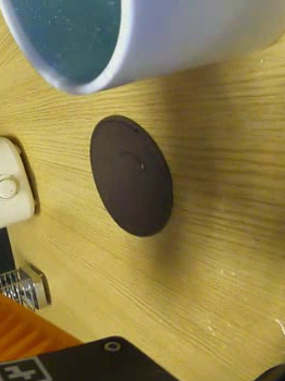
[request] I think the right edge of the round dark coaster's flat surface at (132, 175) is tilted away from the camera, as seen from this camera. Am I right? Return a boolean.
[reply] false
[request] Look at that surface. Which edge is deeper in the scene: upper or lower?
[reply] the lower edge
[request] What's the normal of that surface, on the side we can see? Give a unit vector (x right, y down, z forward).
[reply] x=-0.73, y=0.35, z=-0.59
